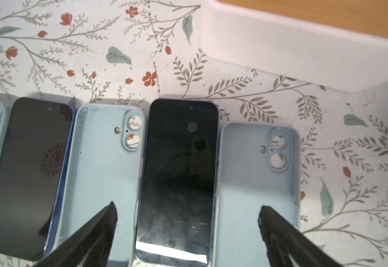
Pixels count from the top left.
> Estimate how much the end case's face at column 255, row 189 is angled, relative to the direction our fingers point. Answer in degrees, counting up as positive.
33
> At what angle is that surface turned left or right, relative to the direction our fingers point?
3° left.
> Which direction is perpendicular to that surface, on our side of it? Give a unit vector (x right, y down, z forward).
(-0.01, -0.10, -0.99)
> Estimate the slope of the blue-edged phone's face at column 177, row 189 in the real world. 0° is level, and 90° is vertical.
3°.
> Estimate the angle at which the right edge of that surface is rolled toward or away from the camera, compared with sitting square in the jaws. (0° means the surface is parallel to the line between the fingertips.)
3° toward.
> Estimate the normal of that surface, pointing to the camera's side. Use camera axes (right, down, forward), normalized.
(-0.02, -0.05, -1.00)
